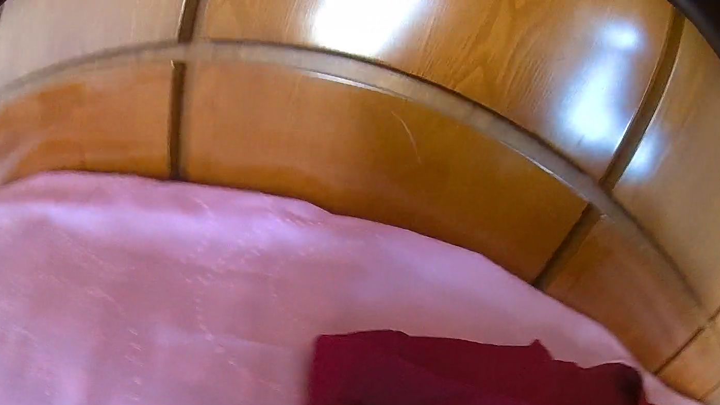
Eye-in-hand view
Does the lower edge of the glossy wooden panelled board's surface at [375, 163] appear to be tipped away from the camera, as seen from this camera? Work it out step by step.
Normal (right, down, forward): [-0.07, 0.37, -0.93]
Result: yes
